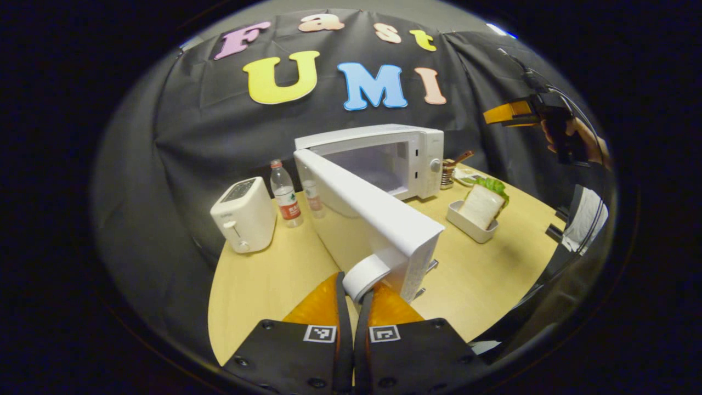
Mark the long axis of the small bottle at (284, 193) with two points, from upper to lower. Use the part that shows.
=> (275, 159) and (295, 226)
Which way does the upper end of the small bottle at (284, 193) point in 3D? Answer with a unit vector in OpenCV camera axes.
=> (-0.18, -0.95, -0.27)
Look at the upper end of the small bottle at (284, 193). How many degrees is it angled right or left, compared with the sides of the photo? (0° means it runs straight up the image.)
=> left by 17 degrees
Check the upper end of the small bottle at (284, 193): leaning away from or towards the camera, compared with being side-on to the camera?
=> towards
